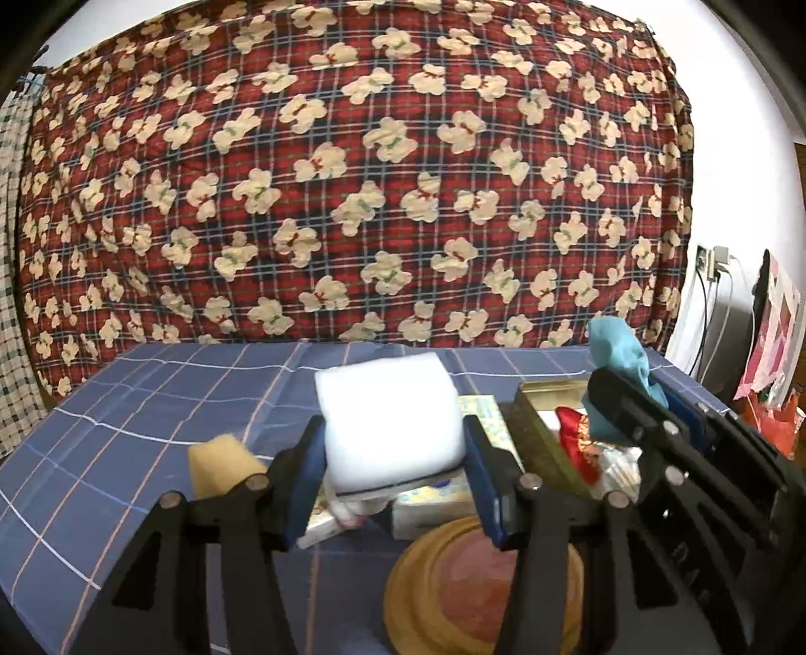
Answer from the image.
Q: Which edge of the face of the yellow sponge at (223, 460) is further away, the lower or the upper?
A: The upper edge.
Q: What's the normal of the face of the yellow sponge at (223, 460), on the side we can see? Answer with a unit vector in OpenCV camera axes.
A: [0.12, -0.94, -0.31]
